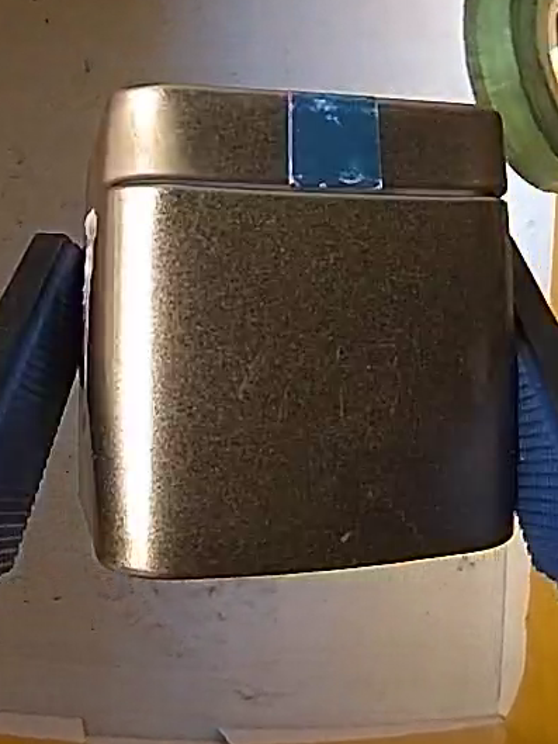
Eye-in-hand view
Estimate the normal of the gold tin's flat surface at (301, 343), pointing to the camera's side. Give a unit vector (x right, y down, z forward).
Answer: [0.24, 0.08, -0.97]
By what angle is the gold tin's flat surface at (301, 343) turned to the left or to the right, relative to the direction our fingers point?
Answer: 15° to the right
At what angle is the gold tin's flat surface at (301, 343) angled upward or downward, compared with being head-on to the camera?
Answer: 3° downward
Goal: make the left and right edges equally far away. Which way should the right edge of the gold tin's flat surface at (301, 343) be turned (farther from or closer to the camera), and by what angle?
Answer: turn it 16° closer to the camera
